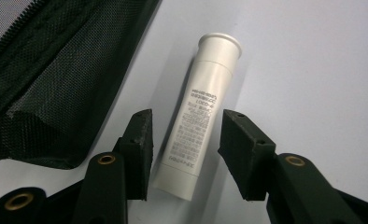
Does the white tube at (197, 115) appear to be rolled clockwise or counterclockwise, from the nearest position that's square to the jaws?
CW.
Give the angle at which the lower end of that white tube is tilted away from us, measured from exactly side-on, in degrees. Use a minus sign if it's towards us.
-20
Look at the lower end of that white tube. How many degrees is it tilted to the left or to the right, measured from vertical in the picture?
18 deg left.
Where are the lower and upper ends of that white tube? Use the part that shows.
(172, 195) and (223, 34)
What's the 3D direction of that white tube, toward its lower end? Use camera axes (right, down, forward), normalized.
(-0.31, 0.91, -0.28)
